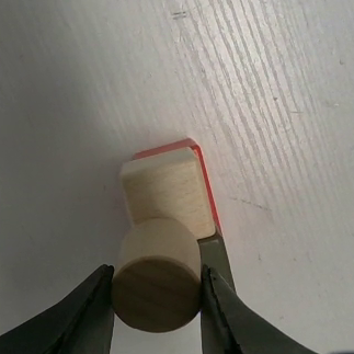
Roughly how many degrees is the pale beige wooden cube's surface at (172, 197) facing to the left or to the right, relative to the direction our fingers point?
6° right.
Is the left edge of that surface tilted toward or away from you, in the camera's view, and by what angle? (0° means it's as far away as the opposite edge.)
5° toward.
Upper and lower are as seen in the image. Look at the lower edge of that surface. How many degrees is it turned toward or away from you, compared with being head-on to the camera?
12° away.
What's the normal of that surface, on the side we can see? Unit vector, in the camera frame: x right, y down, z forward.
(0.09, 0.17, -0.98)
